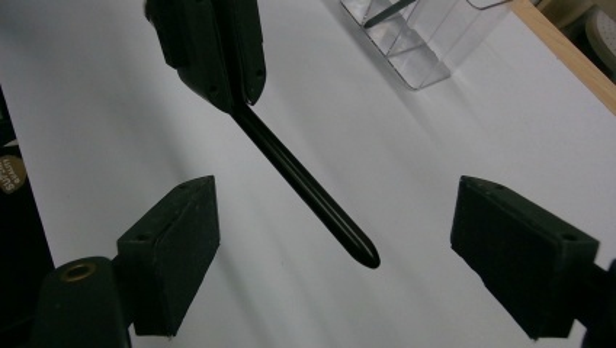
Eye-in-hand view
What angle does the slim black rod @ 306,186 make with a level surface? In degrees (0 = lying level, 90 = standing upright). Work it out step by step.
Ends: upper 236,106; lower 377,267
Axis, lower to upper (right, down, forward): (-0.62, -0.69, 0.38)
Up: (0.22, -0.42, -0.88)
Result: 11 deg
